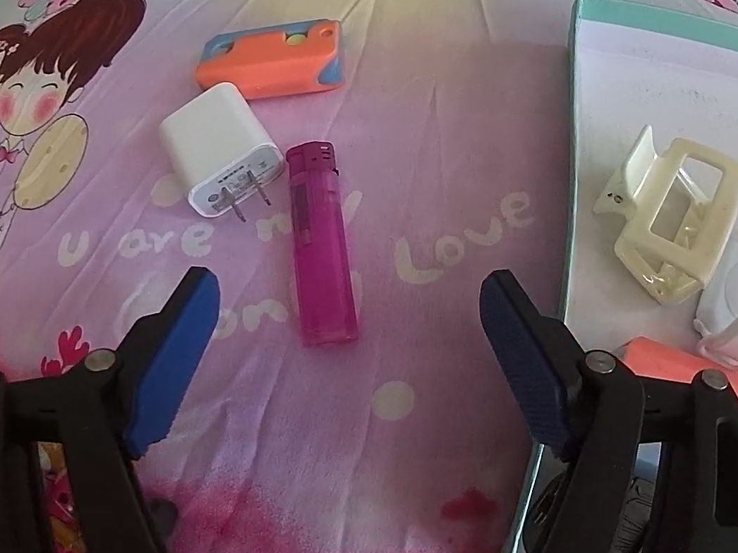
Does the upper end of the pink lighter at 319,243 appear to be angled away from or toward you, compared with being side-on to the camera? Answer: Away
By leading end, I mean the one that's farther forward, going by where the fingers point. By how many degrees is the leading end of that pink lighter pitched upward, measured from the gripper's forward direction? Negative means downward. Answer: 44
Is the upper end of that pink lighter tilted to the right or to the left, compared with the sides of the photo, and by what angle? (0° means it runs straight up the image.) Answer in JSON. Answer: {"direction": "left", "degrees": 7}
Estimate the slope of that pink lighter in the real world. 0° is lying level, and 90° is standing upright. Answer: 2 deg
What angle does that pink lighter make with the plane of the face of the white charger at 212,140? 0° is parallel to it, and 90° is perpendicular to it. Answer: 1 deg
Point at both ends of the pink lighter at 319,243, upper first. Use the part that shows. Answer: 308,142 and 331,344
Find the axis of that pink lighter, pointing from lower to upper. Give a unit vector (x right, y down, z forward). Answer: (-0.15, -0.95, 0.26)
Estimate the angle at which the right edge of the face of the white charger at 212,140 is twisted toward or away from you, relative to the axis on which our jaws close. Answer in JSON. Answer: {"direction": "toward", "degrees": 8}
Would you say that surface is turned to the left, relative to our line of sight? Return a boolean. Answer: True
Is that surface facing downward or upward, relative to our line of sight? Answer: Up
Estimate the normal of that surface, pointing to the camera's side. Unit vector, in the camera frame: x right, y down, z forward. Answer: (-0.09, -0.23, -0.97)
